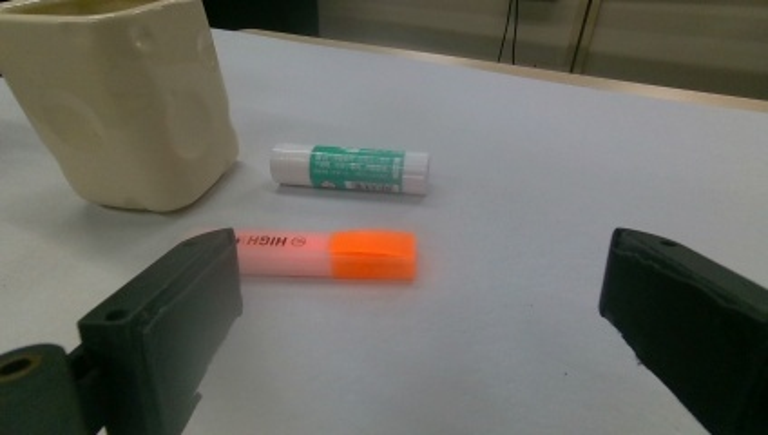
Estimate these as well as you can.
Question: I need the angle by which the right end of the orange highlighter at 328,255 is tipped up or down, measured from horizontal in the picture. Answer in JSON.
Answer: {"direction": "down", "degrees": 2}

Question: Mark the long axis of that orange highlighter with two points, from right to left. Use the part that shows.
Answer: 415,257 and 235,252

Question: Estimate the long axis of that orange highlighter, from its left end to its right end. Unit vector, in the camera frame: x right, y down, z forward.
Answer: [1.00, 0.02, -0.06]

